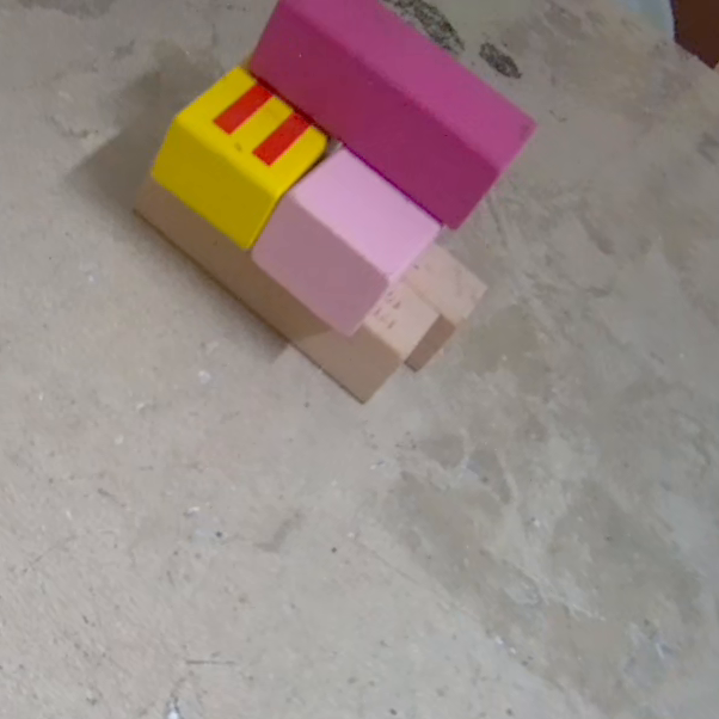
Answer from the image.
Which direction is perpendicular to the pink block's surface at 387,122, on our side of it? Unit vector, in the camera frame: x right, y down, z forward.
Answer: [-0.22, 0.30, -0.93]
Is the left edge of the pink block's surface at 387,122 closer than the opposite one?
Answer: nope
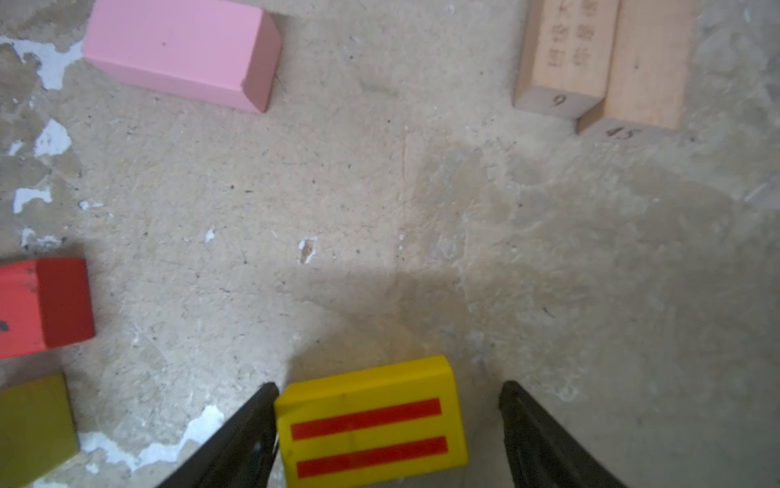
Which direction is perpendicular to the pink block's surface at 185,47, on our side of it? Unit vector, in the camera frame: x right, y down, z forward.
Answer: [-0.03, -0.06, -1.00]
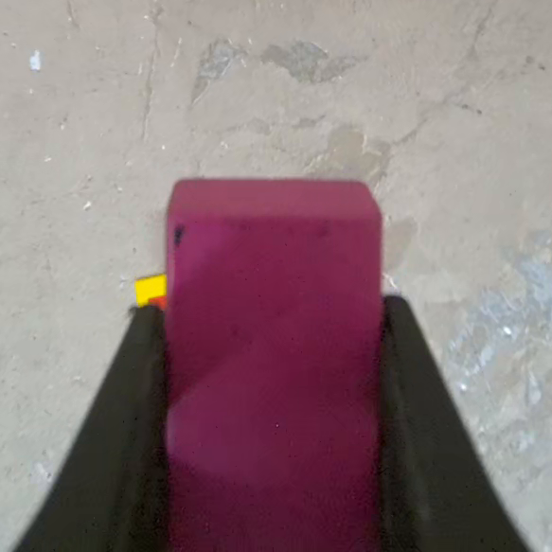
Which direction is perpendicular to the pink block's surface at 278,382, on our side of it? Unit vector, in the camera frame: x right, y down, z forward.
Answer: [0.09, 0.26, -0.96]
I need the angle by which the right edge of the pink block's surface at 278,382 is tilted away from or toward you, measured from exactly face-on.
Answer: away by 6 degrees
